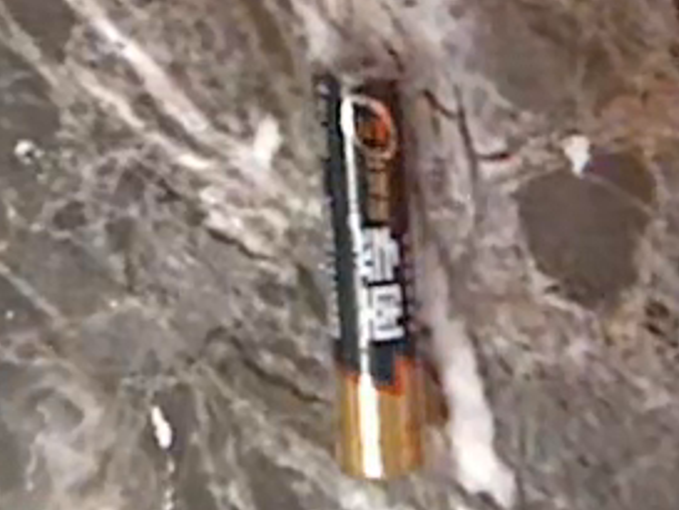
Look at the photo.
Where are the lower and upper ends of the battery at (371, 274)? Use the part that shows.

(382, 479) and (360, 75)

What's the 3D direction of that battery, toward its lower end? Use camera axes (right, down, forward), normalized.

(0.05, 0.99, 0.11)

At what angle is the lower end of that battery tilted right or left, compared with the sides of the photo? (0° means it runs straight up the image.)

3° right

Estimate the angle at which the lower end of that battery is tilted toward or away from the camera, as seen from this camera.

7° away from the camera

